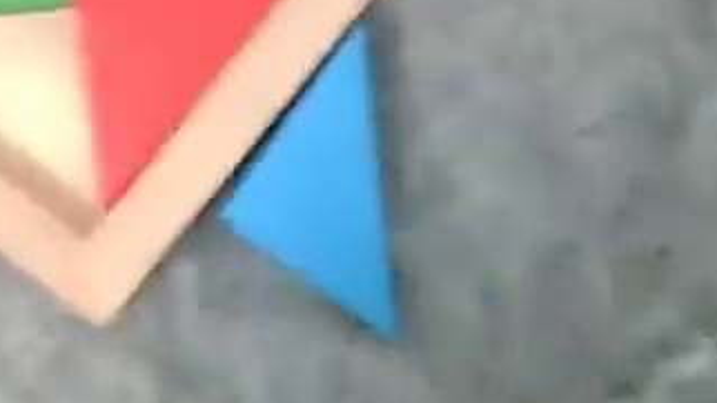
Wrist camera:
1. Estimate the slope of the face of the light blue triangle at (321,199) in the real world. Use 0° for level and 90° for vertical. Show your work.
Normal (right, down, forward): x=0.14, y=0.16, z=-0.98
Up: x=0.15, y=0.09, z=-0.99
Result: 4 degrees
